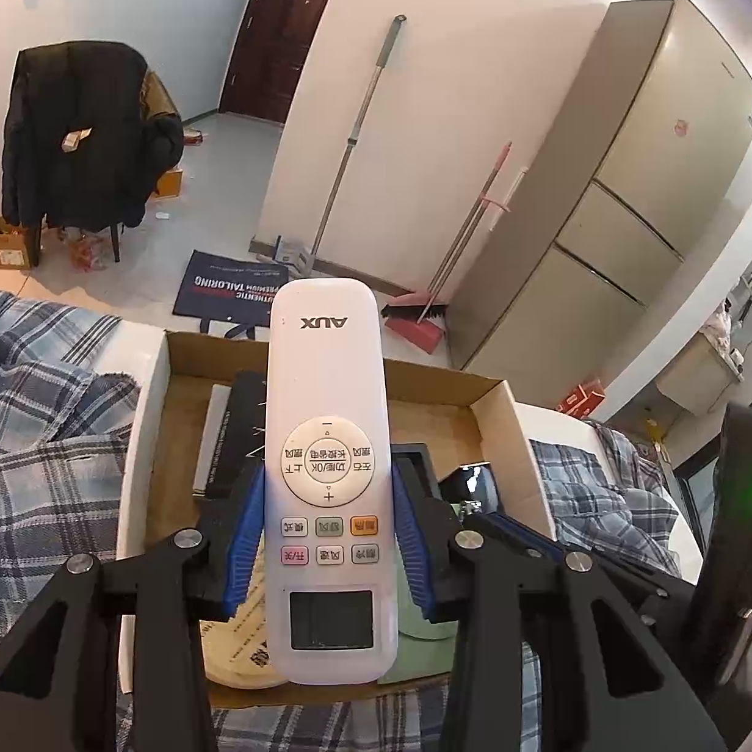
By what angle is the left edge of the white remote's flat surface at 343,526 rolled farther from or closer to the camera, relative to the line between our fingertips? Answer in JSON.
{"direction": "farther", "degrees": 1}

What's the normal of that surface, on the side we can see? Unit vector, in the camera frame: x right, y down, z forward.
x=0.12, y=-0.40, z=-0.91

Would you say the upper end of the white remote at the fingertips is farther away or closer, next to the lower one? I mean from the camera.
farther away

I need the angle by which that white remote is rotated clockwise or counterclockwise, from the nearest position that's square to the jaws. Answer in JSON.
{"direction": "CCW", "degrees": 2}

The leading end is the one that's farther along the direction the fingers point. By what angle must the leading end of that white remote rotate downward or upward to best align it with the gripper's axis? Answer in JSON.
{"turn": "down", "degrees": 50}

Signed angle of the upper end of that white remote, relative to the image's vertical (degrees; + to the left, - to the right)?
2

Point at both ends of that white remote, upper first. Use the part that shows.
323,278 and 335,684

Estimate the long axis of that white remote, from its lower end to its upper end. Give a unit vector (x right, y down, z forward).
x=-0.08, y=-0.91, z=0.40

